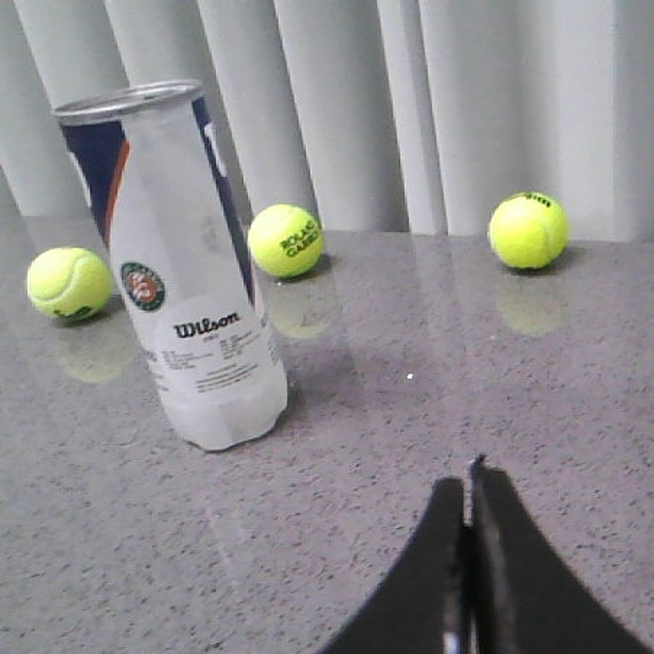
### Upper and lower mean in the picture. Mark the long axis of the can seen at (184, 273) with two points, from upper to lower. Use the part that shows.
(123, 88) and (239, 443)

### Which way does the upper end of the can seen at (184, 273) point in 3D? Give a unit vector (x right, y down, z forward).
[-0.18, -0.85, -0.50]

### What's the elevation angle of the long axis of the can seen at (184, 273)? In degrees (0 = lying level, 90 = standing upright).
85 degrees

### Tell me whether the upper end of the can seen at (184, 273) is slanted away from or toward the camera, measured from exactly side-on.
toward

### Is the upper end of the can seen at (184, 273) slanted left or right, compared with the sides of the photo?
left

